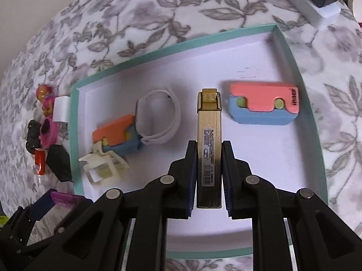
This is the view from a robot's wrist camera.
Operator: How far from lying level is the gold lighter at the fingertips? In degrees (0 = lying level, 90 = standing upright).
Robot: 5°
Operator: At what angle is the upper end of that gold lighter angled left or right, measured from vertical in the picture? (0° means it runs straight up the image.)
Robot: 0°
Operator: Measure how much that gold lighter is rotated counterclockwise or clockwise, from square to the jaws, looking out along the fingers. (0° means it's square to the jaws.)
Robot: 0°
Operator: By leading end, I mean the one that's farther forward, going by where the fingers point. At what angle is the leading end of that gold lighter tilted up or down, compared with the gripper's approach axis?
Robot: up by 55°
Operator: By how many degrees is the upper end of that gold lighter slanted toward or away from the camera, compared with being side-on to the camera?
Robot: away from the camera by 5°
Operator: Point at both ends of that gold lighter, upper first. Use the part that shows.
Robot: (209, 88) and (208, 208)
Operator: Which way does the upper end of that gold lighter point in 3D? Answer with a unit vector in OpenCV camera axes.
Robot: x=0.05, y=-0.99, z=0.15
